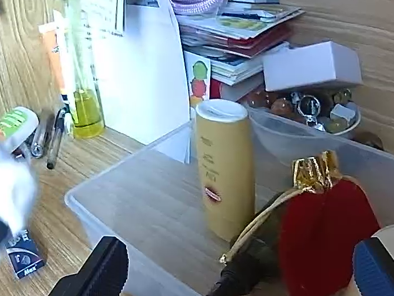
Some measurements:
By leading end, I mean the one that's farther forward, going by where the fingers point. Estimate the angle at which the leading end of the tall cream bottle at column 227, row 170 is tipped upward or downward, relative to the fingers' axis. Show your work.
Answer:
Ends: lower column 234, row 241; upper column 220, row 98
Axis, upper to lower (right, down, forward): (0.13, 0.88, 0.46)
Fingers: (0.11, -0.23, 0.97)
Result: 75 degrees down
